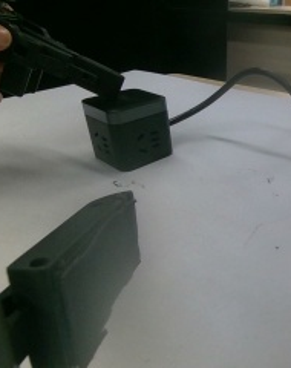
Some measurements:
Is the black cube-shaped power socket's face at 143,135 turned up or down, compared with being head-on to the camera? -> Down
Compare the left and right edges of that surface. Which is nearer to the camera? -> Left
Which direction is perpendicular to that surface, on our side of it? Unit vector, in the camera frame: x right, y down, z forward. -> [0.49, 0.34, -0.80]
